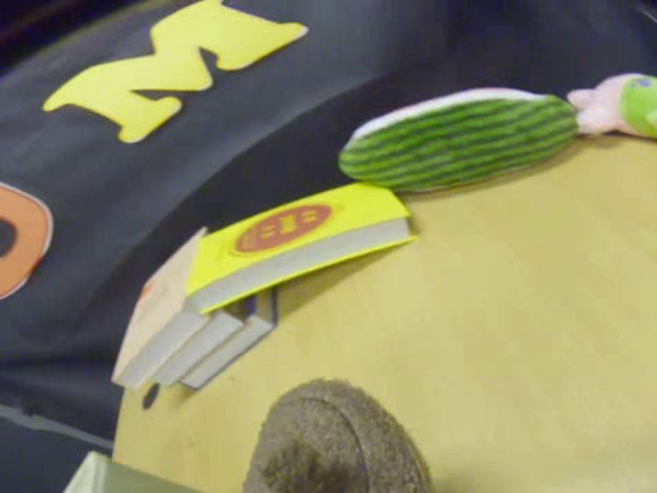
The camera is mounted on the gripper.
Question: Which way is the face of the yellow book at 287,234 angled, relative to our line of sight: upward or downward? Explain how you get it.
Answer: Normal (right, down, forward): [-0.34, -0.82, -0.46]
Result: Up

